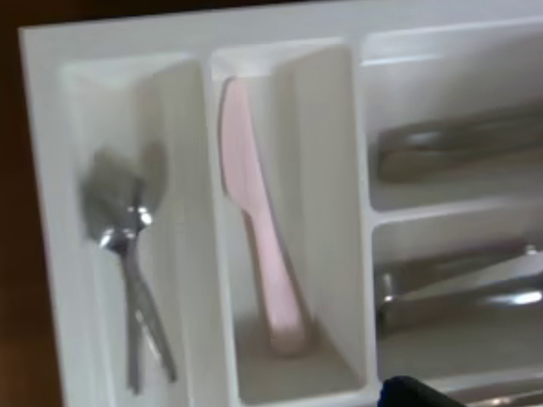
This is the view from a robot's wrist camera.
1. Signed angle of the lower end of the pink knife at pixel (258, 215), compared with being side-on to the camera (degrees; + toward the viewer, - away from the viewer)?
-11
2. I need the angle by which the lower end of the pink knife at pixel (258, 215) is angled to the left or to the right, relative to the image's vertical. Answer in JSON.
{"direction": "right", "degrees": 16}
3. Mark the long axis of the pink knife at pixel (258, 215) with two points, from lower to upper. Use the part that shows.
(296, 353) and (220, 82)
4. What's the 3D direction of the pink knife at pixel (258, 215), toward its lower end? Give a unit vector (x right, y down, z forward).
(0.25, 0.95, 0.18)
